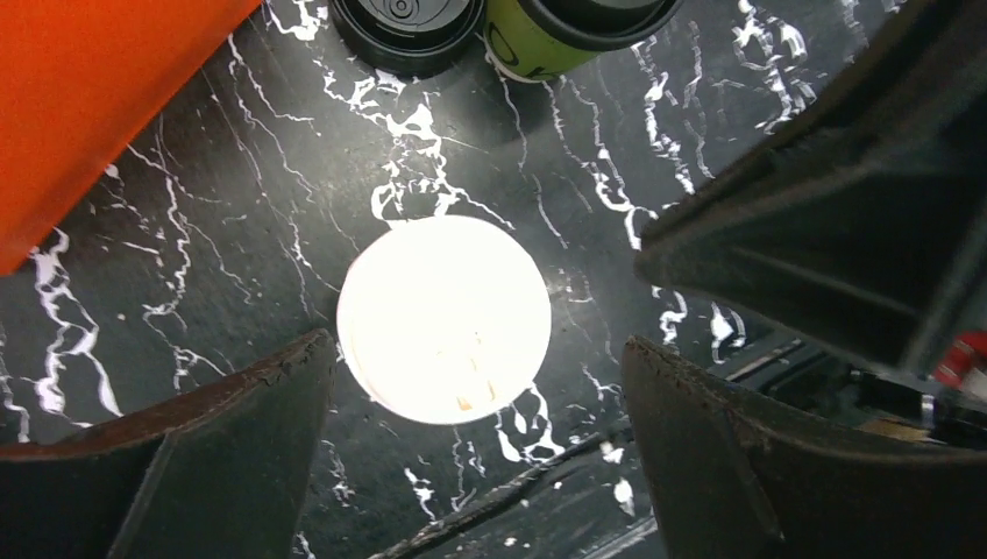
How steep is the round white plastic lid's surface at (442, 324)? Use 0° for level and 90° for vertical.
7°
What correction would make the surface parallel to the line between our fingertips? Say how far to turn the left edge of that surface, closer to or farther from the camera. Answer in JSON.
{"turn": "farther", "degrees": 9}
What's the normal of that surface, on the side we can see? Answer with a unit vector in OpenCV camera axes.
(0.18, -0.02, -0.98)
